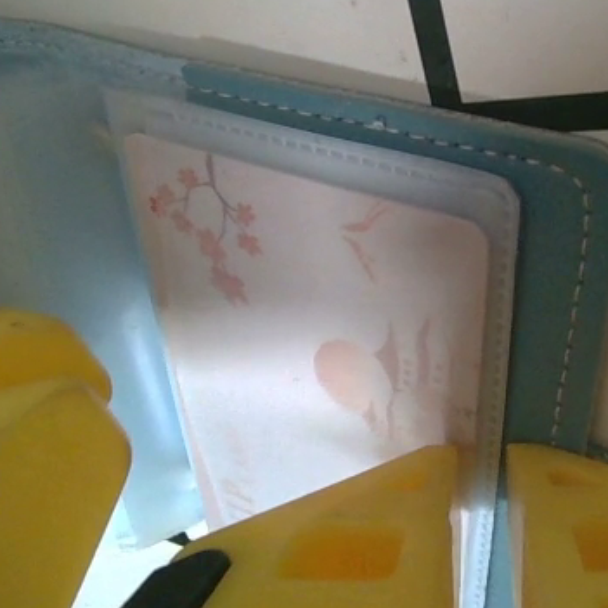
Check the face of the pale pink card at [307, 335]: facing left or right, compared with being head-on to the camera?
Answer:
Left.
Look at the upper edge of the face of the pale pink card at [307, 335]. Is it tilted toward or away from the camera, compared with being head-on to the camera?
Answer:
Toward.
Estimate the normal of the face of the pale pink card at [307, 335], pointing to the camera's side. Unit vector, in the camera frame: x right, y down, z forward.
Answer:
x=-0.58, y=0.48, z=-0.66
